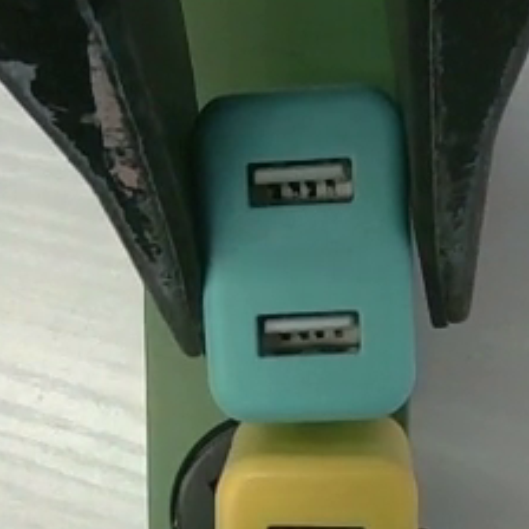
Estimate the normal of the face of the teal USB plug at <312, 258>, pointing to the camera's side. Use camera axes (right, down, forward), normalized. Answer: x=-0.06, y=0.00, z=-1.00
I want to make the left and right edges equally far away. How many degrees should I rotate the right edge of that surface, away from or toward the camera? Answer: turn it 1° away from the camera
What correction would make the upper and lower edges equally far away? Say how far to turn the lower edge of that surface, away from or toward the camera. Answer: turn it 1° away from the camera
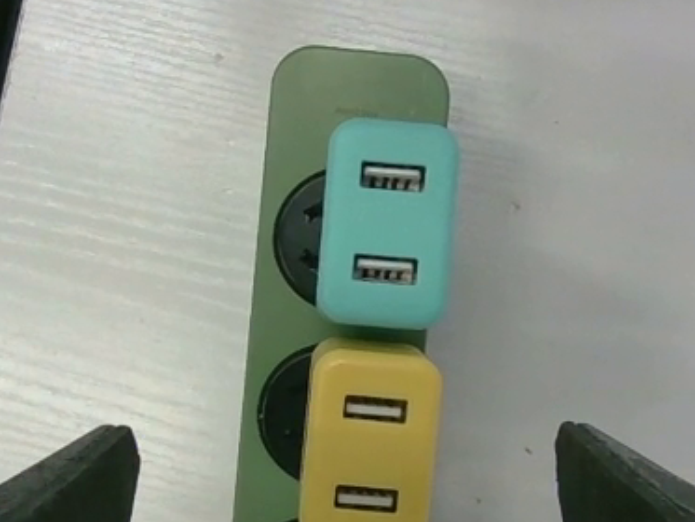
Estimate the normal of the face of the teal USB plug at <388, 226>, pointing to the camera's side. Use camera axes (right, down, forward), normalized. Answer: x=0.00, y=-0.05, z=-1.00
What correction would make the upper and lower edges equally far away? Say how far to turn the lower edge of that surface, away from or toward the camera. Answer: turn it 5° away from the camera
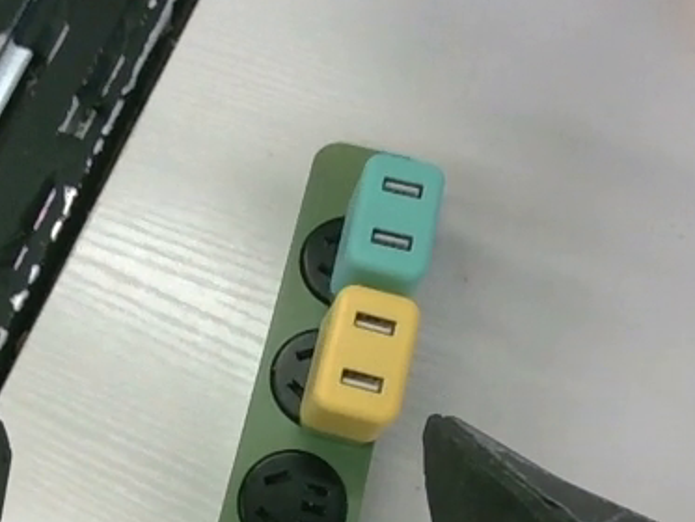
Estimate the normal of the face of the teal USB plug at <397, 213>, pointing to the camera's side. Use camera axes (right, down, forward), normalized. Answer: x=0.13, y=-0.36, z=-0.92
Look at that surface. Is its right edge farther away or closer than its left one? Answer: farther away
